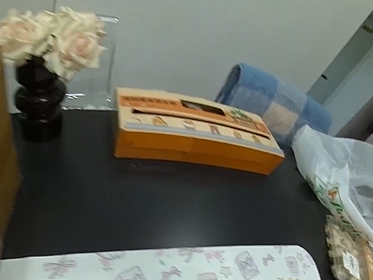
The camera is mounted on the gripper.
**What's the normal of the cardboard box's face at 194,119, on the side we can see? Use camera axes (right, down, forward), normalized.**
(0.34, -0.72, -0.60)

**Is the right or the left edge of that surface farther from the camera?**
right

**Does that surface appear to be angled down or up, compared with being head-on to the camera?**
up

